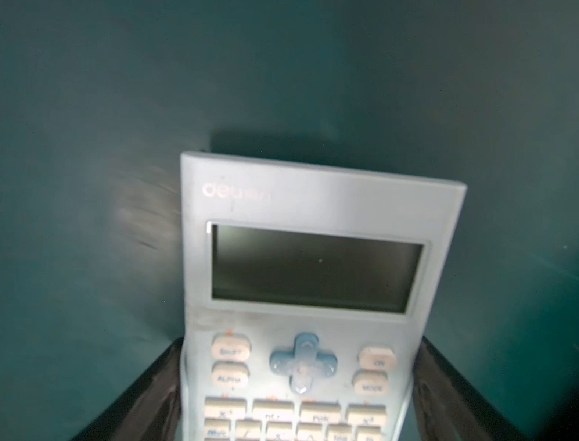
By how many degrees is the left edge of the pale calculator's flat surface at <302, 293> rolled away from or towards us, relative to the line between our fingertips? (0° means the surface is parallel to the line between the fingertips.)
towards by 2 degrees
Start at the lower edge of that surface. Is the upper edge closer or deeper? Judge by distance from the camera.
closer
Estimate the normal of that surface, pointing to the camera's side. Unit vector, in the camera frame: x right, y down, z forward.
x=0.03, y=0.27, z=-0.96
